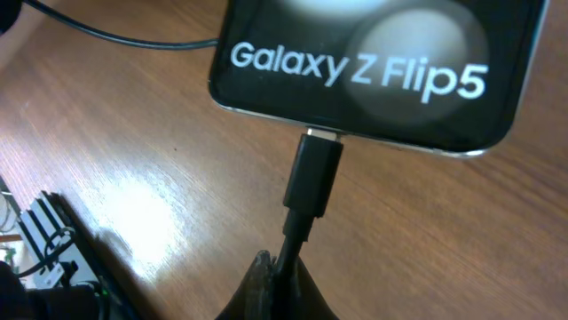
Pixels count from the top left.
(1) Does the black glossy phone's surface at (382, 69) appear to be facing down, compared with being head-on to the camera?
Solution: nope
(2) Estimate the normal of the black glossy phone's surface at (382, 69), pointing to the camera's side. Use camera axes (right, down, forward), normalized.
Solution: (-0.33, -0.09, -0.94)
